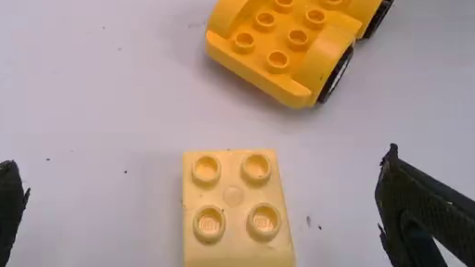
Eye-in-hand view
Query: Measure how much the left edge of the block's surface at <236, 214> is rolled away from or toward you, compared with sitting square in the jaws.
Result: Toward by 1°.
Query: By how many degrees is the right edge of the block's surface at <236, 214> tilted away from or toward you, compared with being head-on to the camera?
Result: Away by 6°.
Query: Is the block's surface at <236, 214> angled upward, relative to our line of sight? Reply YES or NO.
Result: YES
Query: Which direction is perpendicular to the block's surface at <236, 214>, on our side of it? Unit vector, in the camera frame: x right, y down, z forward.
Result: (0.11, -0.43, -0.90)
